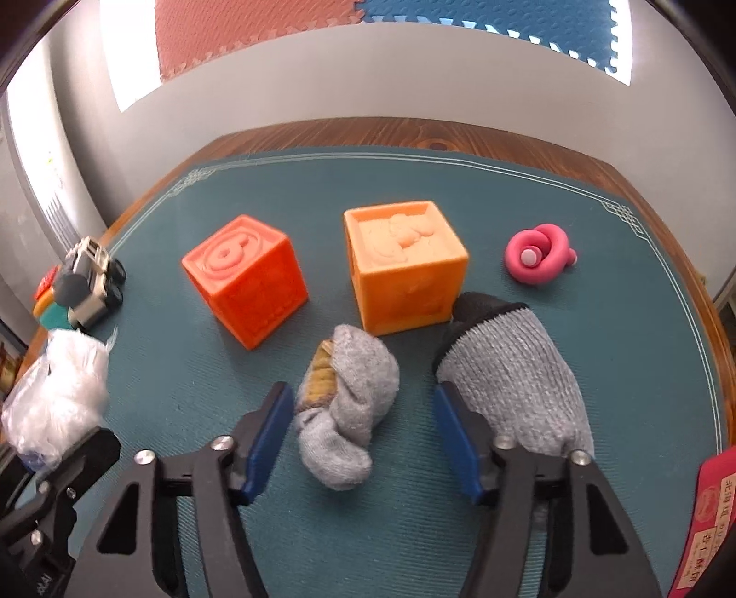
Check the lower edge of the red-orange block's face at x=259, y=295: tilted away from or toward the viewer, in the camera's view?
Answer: Away.
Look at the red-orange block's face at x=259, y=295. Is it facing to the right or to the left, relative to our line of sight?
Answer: Right.
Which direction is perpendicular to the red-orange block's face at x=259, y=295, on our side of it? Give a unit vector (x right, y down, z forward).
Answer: (0.77, 0.45, -0.45)
